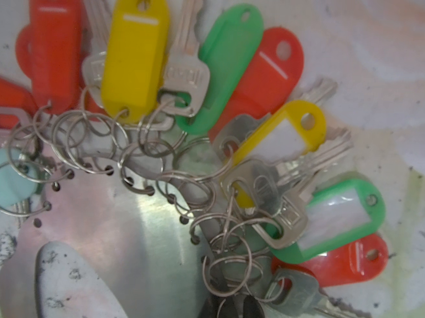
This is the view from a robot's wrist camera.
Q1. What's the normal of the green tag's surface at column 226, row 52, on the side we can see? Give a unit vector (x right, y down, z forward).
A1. x=-0.42, y=-0.21, z=-0.88

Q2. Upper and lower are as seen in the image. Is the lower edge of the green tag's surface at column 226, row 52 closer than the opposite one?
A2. Yes.

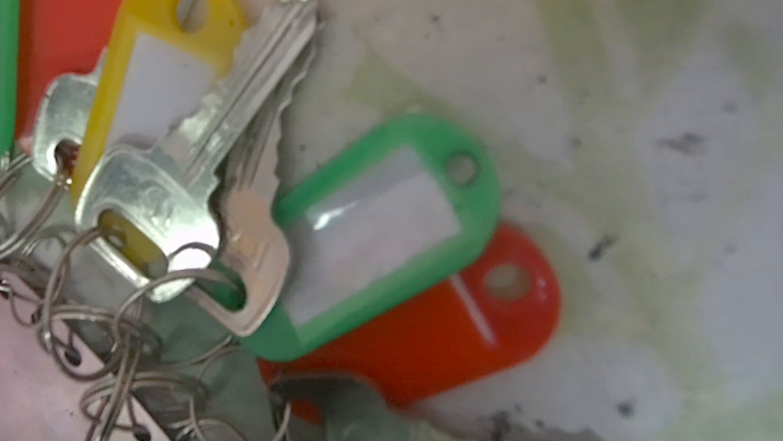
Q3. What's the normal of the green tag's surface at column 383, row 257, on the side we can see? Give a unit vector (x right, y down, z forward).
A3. x=-0.23, y=0.10, z=-0.97

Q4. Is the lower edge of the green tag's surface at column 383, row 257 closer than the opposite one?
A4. No.

